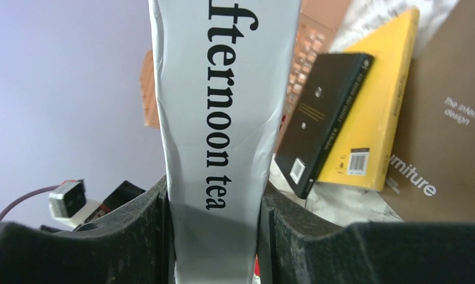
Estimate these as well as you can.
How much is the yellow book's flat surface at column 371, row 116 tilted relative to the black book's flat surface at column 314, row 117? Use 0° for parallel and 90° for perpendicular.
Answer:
2°.
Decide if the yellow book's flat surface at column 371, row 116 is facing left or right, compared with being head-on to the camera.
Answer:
Left.
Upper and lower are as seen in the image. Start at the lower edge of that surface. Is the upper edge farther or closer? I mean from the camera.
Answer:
Farther.
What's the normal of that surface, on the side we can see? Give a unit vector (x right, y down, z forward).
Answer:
x=-0.93, y=-0.29, z=-0.23
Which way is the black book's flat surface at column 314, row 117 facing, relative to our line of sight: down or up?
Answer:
Up.
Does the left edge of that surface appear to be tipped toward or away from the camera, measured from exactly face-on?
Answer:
Away from the camera.
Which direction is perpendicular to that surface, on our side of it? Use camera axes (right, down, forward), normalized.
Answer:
x=-0.94, y=-0.28, z=-0.20
